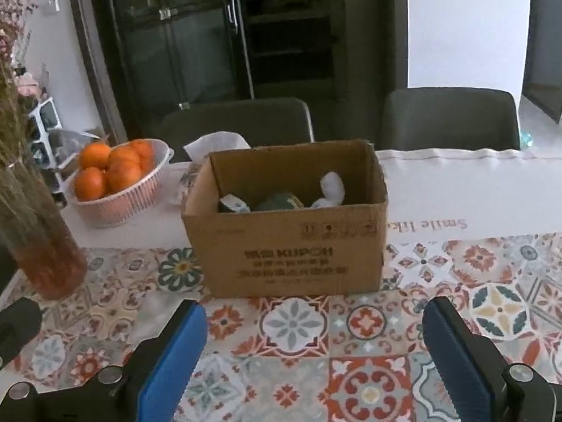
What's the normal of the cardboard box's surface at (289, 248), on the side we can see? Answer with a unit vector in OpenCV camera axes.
(-0.08, 0.61, -0.79)

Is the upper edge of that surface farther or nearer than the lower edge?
Nearer

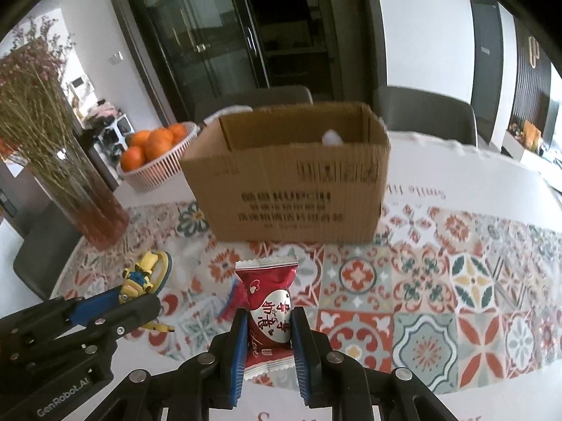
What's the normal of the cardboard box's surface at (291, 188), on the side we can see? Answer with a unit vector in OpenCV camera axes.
(-0.15, 0.70, -0.70)

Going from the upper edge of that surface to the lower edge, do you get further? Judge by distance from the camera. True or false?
True

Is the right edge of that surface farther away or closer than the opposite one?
Closer

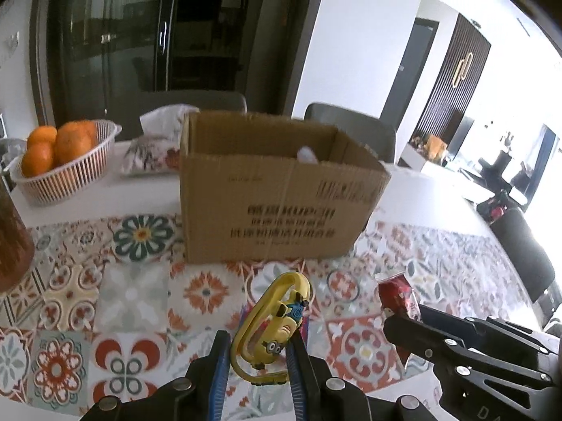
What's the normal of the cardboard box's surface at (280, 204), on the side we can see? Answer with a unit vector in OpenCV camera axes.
(0.24, 0.65, -0.72)

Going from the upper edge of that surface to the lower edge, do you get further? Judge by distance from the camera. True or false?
True

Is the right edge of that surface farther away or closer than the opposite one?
Farther away

